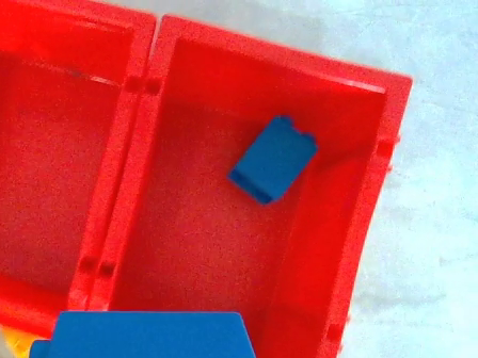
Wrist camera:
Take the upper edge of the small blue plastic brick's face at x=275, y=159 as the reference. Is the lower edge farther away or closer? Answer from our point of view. Closer
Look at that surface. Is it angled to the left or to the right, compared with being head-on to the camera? To the right
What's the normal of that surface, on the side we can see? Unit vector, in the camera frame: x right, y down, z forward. [0.19, -0.17, -0.97]
